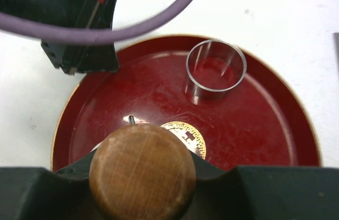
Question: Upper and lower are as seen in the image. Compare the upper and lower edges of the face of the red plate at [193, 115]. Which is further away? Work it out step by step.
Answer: Normal (right, down, forward): [-0.01, -0.29, -0.96]
Result: Upper

